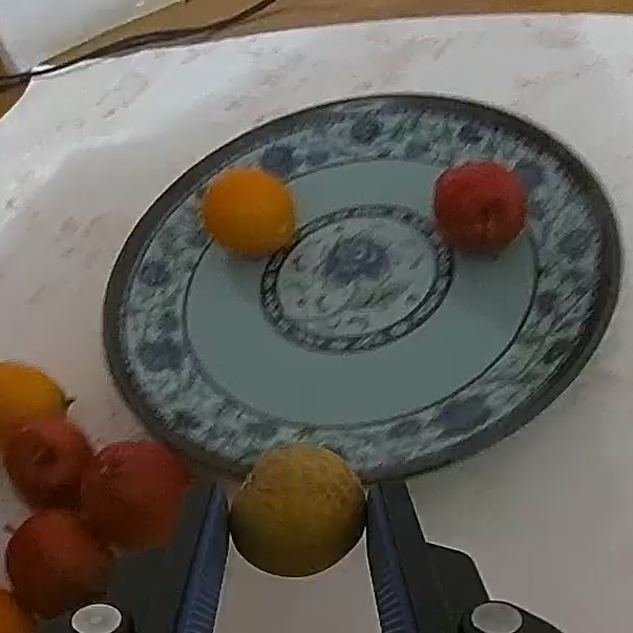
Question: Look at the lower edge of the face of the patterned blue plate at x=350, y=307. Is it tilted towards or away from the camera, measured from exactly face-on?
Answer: towards the camera

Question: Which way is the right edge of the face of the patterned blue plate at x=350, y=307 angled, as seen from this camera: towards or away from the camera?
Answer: towards the camera

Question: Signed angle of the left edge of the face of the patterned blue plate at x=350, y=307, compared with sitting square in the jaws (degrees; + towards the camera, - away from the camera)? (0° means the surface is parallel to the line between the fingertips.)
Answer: -15

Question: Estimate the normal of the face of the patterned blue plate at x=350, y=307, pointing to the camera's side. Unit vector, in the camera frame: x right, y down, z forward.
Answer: x=-0.23, y=-0.63, z=-0.74

